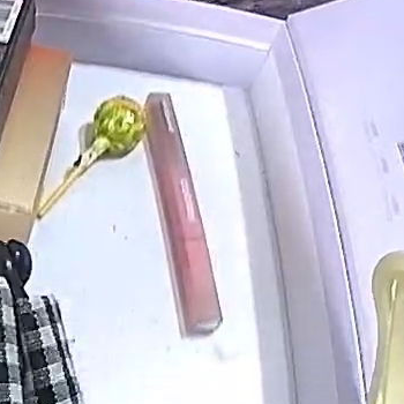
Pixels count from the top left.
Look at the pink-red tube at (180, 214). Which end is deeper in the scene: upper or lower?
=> Upper.
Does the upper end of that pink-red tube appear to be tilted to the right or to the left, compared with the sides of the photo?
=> Left.
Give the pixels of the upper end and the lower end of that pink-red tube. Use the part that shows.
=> (152, 93) and (204, 336)
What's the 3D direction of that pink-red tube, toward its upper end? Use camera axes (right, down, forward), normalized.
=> [-0.19, -0.84, 0.50]
